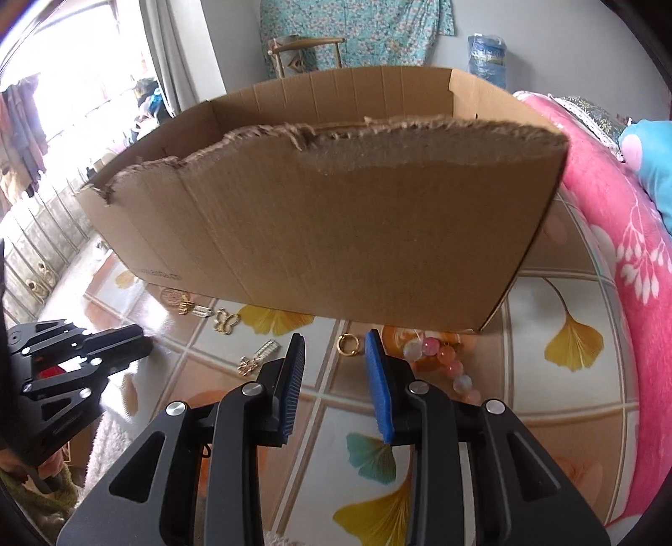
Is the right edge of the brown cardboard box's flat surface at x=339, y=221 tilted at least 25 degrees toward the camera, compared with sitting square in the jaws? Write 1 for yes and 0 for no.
0
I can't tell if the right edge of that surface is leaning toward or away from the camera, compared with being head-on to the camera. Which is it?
Toward.
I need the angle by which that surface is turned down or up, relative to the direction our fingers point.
39 degrees down.
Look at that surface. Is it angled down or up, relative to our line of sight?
Down.
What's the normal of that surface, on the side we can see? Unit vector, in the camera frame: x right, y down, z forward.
[-0.23, 0.78, -0.59]
